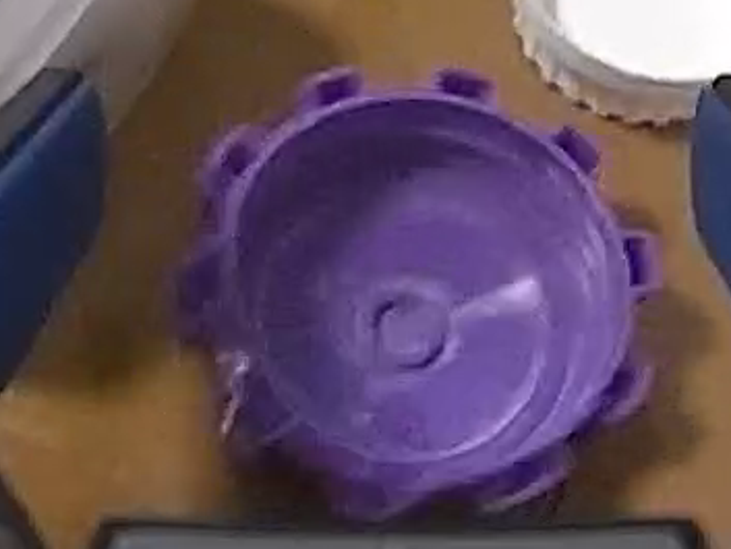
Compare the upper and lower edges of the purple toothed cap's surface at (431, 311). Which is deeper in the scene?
The upper edge.
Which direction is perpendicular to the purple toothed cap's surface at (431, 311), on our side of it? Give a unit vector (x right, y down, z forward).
[-0.02, -0.36, -0.93]
